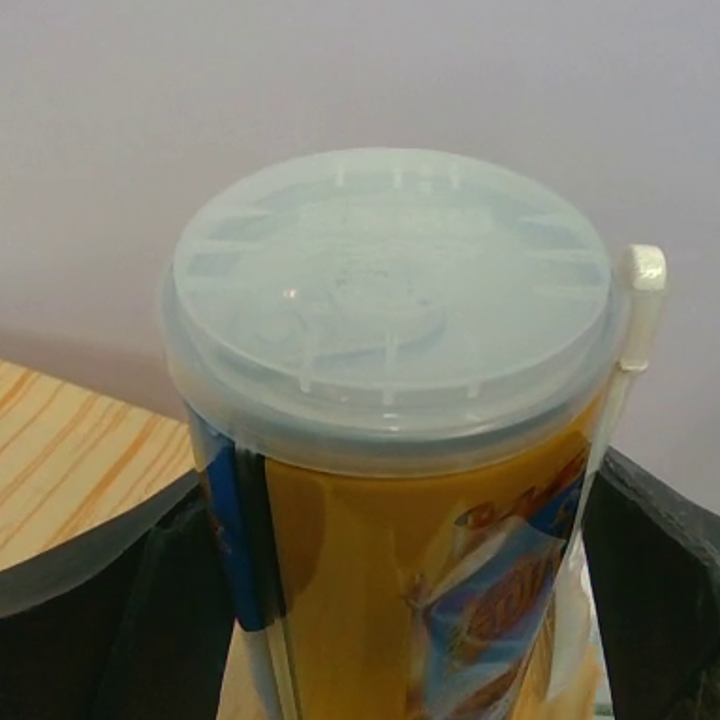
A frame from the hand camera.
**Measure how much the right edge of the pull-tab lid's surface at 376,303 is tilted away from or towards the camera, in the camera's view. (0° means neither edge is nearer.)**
2° away

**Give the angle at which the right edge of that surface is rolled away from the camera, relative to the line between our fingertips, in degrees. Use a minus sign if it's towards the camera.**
4

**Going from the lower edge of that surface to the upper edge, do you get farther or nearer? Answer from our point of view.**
Farther

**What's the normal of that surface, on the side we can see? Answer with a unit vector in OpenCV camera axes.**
x=0.00, y=-0.69, z=-0.72

